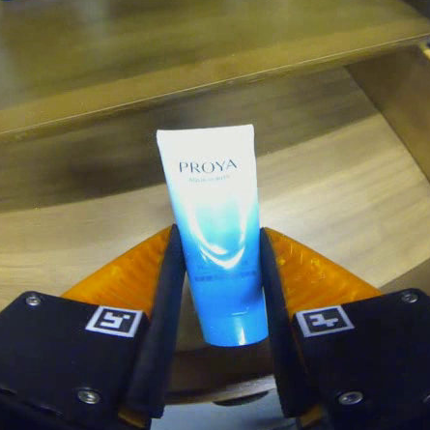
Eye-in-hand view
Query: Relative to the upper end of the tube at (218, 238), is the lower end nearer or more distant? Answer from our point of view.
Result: more distant
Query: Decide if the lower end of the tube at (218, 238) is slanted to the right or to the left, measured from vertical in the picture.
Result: right
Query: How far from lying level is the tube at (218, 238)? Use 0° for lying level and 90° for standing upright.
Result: 25°
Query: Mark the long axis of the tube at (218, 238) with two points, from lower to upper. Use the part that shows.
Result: (237, 346) and (202, 125)
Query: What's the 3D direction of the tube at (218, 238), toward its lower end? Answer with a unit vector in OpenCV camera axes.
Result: (0.12, 0.96, 0.24)
